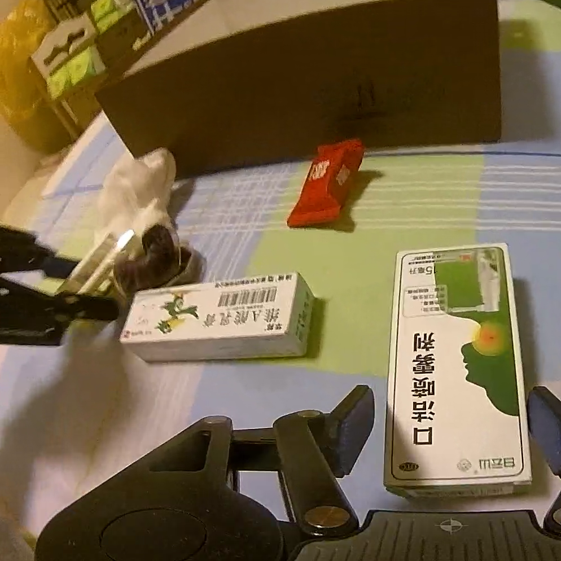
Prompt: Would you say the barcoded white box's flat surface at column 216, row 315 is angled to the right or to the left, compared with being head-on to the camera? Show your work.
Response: Normal (right, down, forward): [-0.40, -0.56, -0.72]
Result: to the left

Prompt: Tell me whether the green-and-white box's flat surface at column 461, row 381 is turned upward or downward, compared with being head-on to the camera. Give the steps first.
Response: Normal (right, down, forward): [-0.43, -0.57, -0.70]
Result: upward

